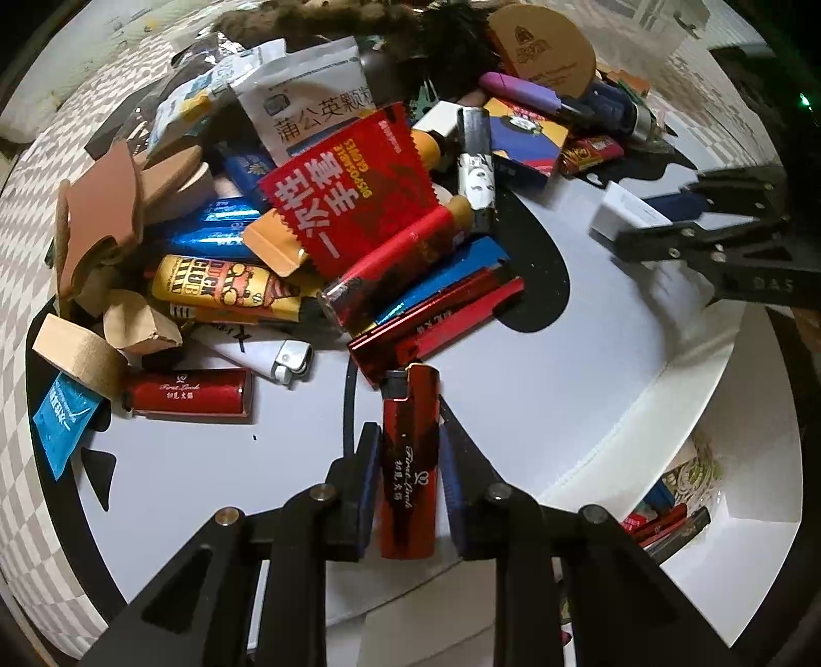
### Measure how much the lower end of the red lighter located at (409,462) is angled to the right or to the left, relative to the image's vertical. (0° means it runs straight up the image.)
1 degree to the left

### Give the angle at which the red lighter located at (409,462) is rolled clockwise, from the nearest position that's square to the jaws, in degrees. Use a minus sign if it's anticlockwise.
1

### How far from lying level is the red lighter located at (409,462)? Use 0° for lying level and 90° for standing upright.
2 degrees

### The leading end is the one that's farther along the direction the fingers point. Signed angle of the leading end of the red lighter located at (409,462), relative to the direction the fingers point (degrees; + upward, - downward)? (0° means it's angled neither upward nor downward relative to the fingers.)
64

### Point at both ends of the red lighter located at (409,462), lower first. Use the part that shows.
(406,560) and (411,362)

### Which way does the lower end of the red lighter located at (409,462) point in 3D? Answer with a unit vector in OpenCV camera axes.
[-0.02, 0.97, -0.23]

